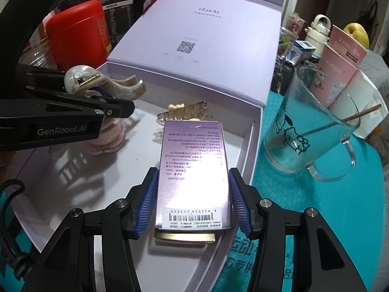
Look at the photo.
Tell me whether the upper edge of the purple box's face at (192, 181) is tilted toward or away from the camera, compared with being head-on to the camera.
away from the camera
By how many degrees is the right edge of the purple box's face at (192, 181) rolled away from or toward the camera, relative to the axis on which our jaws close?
4 degrees away from the camera
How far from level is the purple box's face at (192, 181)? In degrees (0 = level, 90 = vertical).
1 degree
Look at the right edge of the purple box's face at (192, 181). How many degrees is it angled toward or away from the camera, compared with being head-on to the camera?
4 degrees away from the camera
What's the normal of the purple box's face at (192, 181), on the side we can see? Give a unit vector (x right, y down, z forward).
x=0.07, y=-0.55, z=-0.83
